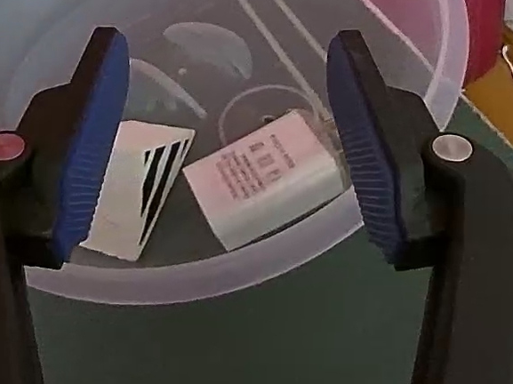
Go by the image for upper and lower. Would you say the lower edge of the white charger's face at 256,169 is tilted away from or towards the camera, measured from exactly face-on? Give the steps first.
Normal (right, down, forward): (-0.18, -0.43, -0.88)
Result: Towards.
